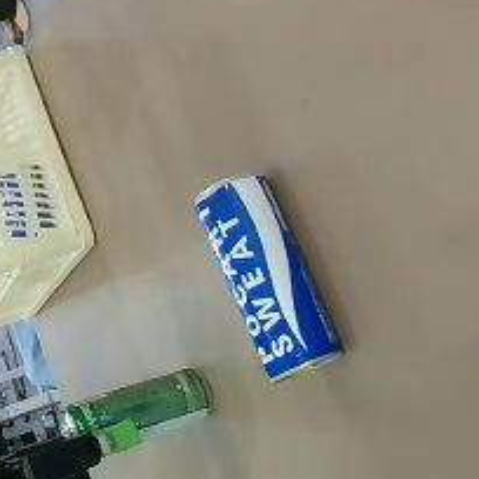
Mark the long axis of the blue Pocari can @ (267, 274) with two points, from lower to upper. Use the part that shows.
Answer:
(308, 369) and (224, 179)
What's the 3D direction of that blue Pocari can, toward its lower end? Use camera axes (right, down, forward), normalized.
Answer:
(0.39, 0.89, -0.22)
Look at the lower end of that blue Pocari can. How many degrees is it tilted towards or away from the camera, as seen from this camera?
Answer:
towards the camera by 10 deg
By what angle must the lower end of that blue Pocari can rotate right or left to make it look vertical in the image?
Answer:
turn it left by 24 deg
